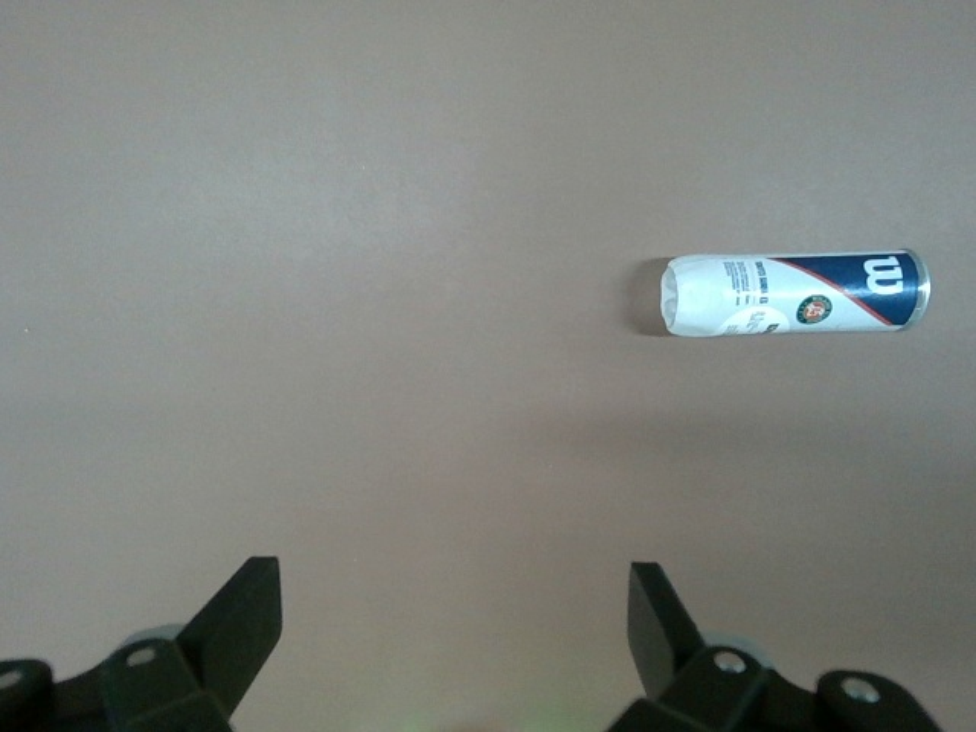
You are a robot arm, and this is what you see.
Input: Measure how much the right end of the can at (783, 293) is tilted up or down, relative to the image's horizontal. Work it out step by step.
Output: Ends: right (929, 291); left (661, 295)
Result: 1 degree up
